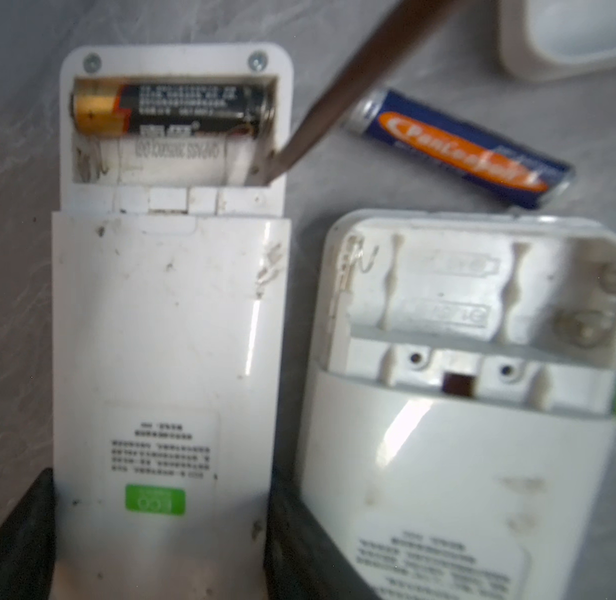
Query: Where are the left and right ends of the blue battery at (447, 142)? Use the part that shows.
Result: (356, 101) and (562, 192)
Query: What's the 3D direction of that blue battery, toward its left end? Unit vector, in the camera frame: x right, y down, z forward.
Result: (-0.85, -0.48, -0.20)
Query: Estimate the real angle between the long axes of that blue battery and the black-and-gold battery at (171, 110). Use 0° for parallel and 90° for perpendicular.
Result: 28 degrees
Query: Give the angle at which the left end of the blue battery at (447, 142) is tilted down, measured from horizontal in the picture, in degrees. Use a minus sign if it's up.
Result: -24
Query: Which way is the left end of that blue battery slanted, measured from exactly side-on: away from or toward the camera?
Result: Toward
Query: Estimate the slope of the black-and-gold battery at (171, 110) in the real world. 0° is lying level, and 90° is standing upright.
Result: 13 degrees
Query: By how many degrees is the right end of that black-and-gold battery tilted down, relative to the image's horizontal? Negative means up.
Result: 1
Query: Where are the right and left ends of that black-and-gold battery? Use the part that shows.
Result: (271, 111) and (71, 109)
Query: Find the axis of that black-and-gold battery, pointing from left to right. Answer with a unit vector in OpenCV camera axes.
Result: (0.94, 0.04, 0.35)
